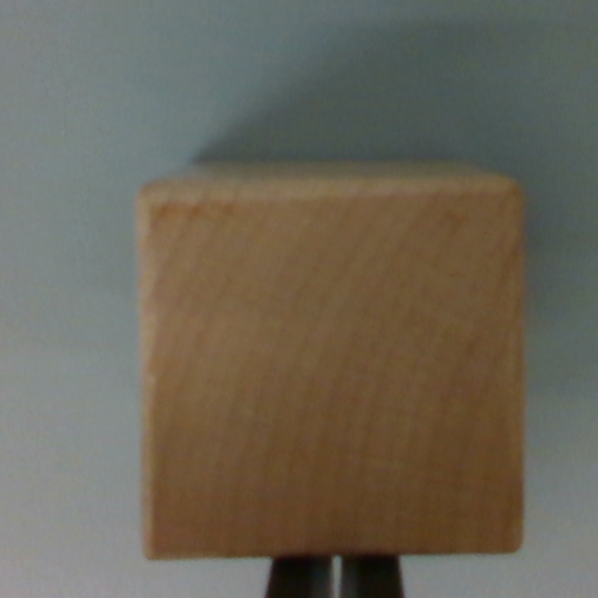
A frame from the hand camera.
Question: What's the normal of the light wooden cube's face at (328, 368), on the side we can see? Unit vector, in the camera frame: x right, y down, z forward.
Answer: x=-0.03, y=0.19, z=-0.98

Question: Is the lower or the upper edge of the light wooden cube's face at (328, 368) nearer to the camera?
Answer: Upper

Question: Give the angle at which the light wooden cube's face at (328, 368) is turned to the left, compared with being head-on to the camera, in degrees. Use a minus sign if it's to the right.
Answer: 0

